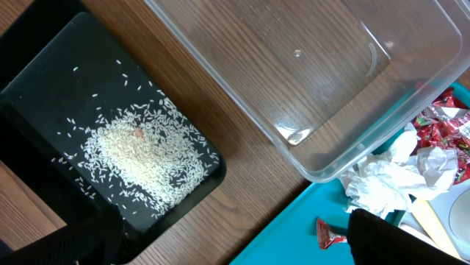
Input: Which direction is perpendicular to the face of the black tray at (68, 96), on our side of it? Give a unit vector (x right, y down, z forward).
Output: x=-0.02, y=0.12, z=-0.99
